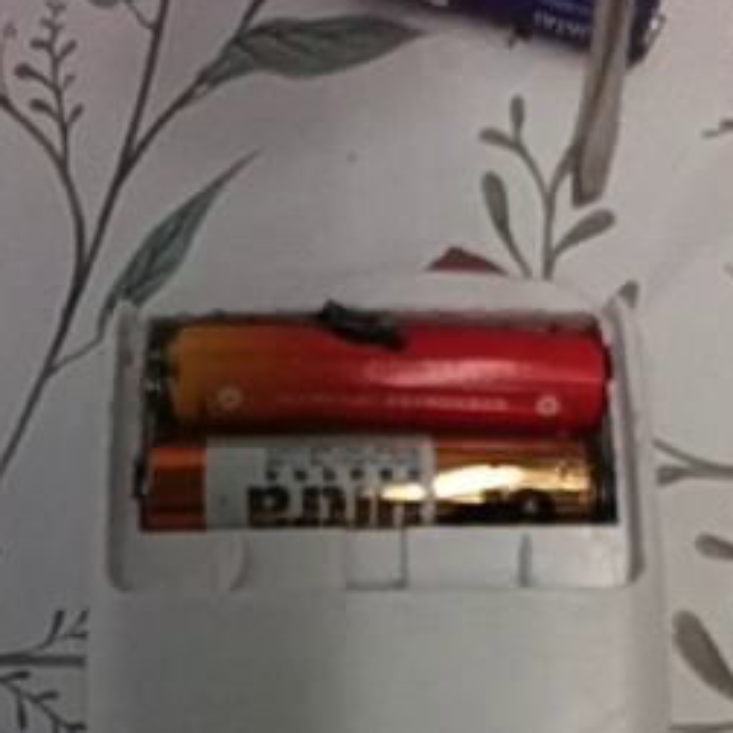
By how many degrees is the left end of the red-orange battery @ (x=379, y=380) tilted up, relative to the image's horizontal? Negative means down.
1

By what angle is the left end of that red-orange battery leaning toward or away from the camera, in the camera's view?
1 degree toward

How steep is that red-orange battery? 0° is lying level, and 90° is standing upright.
8 degrees

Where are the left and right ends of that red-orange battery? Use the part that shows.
(x=152, y=381) and (x=606, y=386)

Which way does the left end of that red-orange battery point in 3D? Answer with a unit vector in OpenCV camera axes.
x=-1.00, y=-0.01, z=0.00

